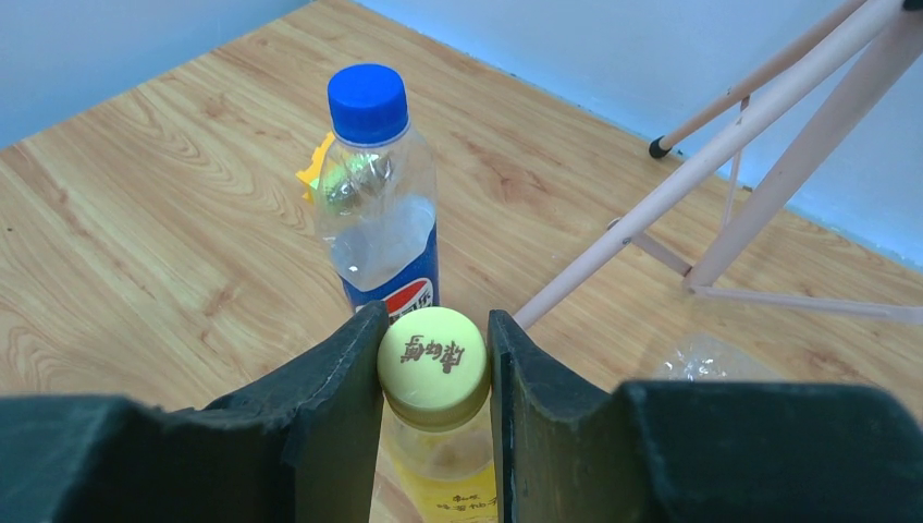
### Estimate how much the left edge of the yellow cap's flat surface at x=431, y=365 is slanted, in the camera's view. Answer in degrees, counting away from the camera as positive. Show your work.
Normal (right, down, forward): x=-0.01, y=-0.58, z=-0.81
Result: 4

